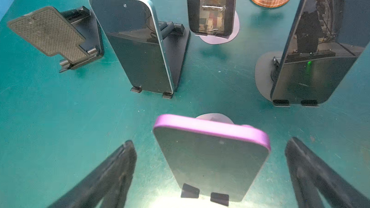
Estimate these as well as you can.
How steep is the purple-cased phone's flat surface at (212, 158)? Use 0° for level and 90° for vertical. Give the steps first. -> Normal (right, down, forward): x=-0.27, y=0.80, z=-0.53
Up: x=-0.23, y=-0.11, z=-0.97
Result: 61°
